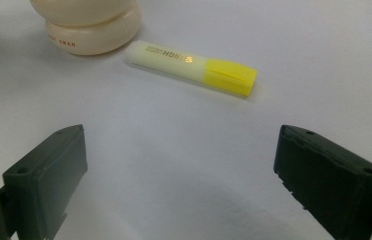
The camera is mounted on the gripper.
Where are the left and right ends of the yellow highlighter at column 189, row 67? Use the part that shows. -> column 126, row 48 and column 253, row 86
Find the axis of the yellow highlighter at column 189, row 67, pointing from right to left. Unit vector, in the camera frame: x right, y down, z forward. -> [-0.91, -0.35, 0.22]
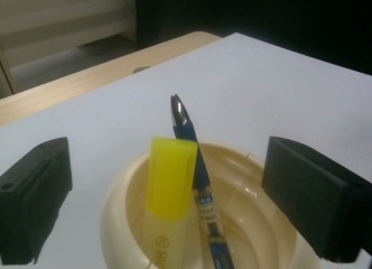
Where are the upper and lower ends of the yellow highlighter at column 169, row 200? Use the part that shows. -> column 175, row 138 and column 162, row 268
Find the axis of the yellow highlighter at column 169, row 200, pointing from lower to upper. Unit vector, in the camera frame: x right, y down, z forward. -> [0.11, -0.98, -0.17]
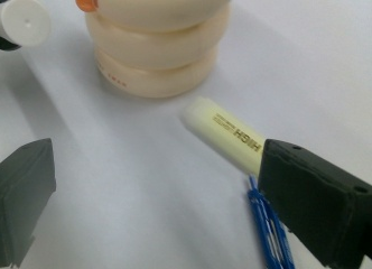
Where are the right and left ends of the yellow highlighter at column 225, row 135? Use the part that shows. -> column 267, row 166 and column 187, row 106
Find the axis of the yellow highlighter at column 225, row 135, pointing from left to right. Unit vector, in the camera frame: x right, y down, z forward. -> [0.76, 0.62, -0.22]
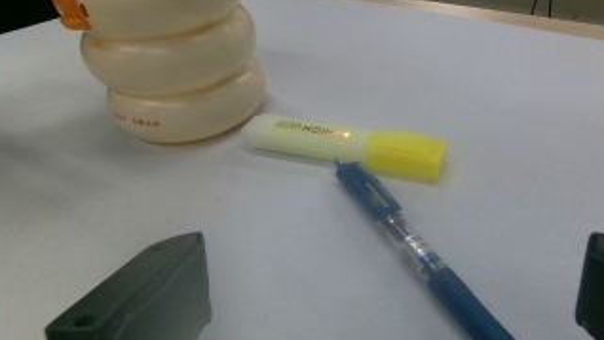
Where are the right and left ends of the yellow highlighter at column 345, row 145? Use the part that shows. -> column 444, row 161 and column 243, row 129
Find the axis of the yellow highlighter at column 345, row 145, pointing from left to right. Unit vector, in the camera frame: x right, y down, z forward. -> [0.89, 0.16, -0.42]
